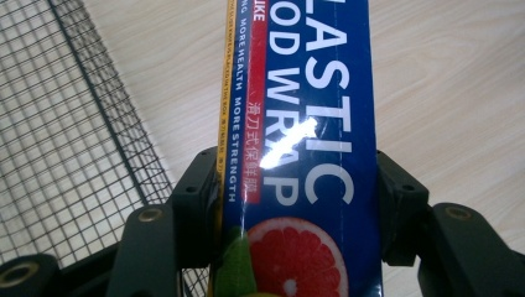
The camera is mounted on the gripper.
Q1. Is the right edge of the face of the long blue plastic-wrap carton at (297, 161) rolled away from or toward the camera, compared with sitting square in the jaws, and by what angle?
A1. Away from the camera by 3°.

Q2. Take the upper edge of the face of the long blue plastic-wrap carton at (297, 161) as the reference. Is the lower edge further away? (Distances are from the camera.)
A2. No.

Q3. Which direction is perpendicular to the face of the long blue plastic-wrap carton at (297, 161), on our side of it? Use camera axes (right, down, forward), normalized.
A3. (0.05, -0.26, -0.97)

